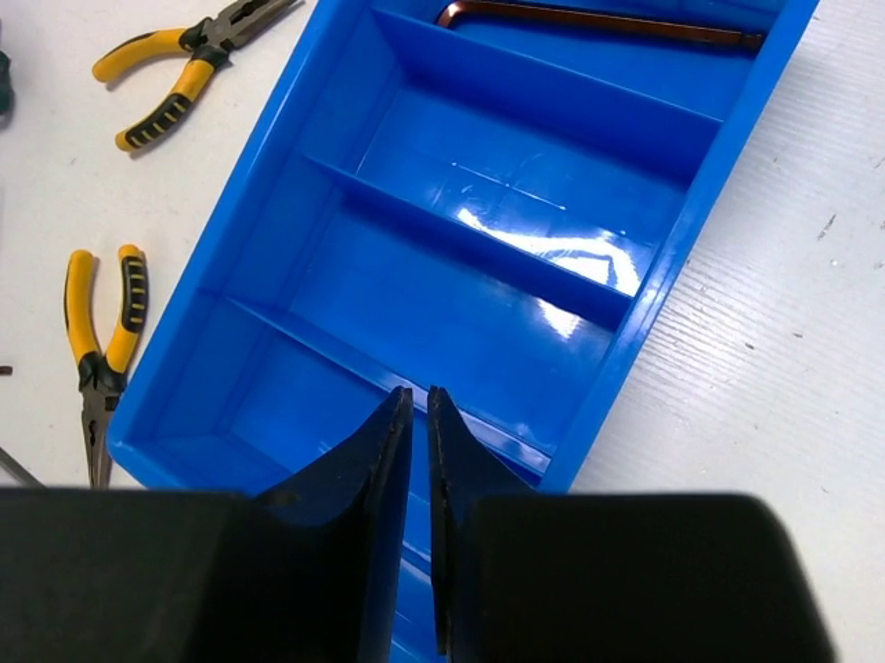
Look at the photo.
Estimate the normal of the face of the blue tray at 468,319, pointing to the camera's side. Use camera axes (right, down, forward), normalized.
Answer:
(-0.25, -0.12, -0.96)
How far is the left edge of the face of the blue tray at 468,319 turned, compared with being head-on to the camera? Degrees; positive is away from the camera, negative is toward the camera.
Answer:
12
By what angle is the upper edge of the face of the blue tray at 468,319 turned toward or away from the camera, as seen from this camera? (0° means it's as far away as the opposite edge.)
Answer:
8 degrees away from the camera
